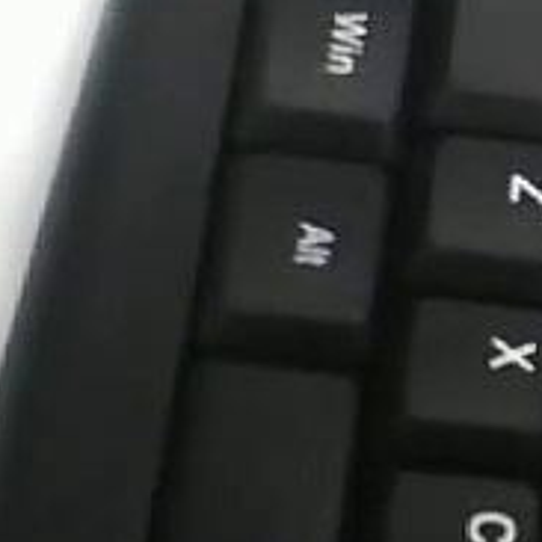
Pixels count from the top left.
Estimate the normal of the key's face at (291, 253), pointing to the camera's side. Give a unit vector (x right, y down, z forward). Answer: (-0.17, -0.50, -0.85)
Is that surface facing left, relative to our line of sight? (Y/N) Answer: Y
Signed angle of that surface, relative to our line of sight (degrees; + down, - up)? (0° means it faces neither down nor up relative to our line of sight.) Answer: -31
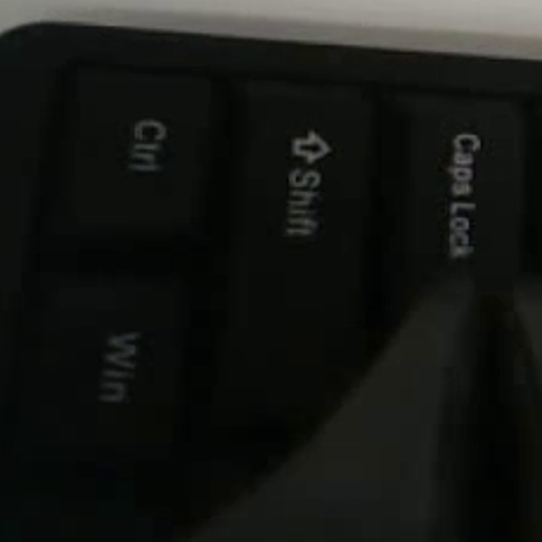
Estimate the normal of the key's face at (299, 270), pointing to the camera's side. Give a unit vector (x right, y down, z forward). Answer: (-0.02, -0.15, -0.99)
